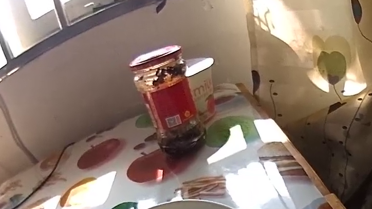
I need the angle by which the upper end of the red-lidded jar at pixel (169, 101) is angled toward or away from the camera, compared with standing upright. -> 2 deg away from the camera
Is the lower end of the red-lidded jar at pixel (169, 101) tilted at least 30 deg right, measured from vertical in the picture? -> No
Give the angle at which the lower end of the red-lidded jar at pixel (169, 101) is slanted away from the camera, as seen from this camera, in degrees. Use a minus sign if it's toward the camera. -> 16
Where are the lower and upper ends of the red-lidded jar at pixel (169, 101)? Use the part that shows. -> (186, 152) and (153, 50)
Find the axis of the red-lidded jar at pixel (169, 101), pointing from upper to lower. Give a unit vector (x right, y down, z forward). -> [0.29, 0.91, 0.30]
